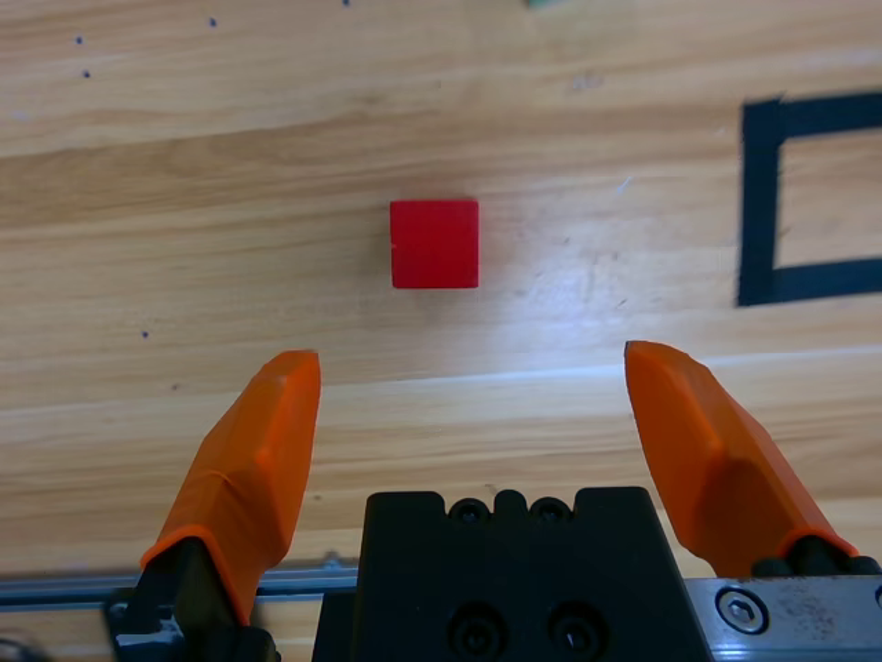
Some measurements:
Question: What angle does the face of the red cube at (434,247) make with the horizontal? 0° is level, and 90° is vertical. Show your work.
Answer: Normal (right, down, forward): (-0.03, 0.22, -0.97)
Up: (-0.04, 0.22, -0.97)
Result: 0°

